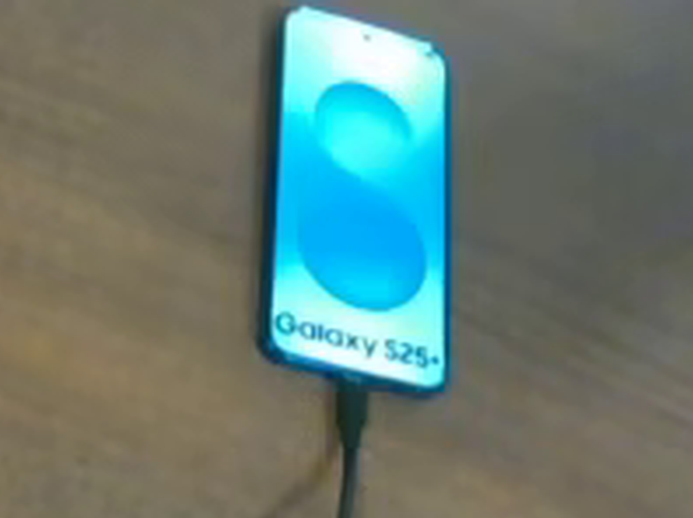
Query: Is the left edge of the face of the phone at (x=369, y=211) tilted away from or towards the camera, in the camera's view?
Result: towards
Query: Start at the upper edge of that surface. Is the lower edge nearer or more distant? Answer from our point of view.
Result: nearer
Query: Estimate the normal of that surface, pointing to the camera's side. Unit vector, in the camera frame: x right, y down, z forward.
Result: x=0.52, y=-0.49, z=-0.70
